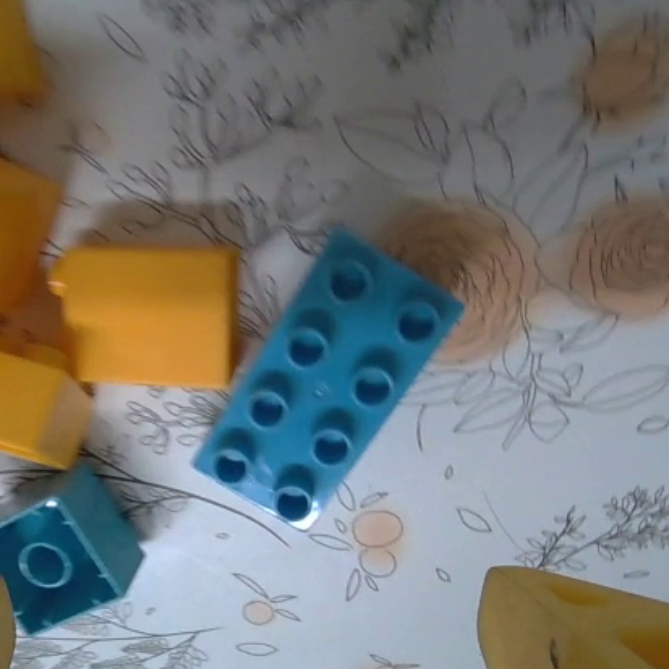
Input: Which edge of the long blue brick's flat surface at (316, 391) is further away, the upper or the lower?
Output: lower
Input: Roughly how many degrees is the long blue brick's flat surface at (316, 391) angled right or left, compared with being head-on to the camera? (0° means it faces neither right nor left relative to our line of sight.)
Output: left by 2 degrees
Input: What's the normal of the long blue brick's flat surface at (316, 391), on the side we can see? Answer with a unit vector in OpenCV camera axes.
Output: [-0.01, 0.18, -0.98]
